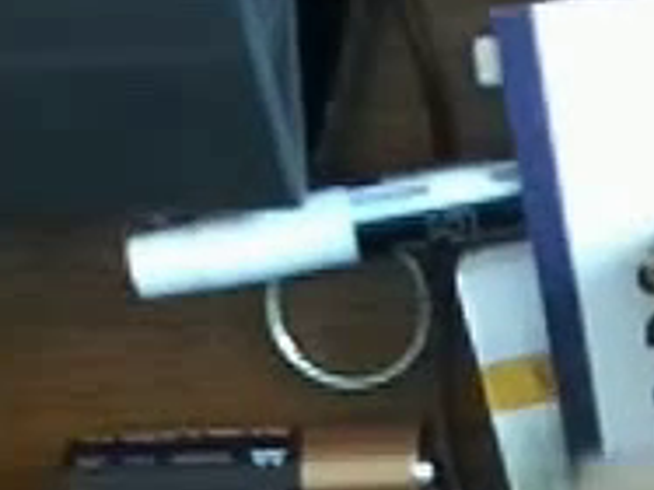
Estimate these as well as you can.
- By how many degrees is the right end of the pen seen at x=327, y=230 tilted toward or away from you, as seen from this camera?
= toward by 1 degree
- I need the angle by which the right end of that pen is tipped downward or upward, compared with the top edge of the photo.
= up by 12 degrees
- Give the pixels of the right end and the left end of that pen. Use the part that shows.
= x=522, y=189 and x=127, y=272
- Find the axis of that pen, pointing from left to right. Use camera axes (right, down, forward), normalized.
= x=0.98, y=-0.22, z=-0.01
